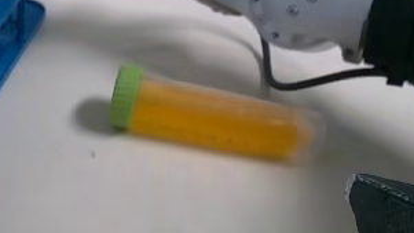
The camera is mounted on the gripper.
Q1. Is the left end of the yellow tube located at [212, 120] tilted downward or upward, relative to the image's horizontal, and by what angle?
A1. Upward by 11°

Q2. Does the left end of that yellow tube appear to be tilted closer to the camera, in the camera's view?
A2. Yes

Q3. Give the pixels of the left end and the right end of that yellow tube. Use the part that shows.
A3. [111, 100] and [318, 140]

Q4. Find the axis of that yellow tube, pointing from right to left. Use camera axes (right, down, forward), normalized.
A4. (-0.97, -0.19, -0.13)

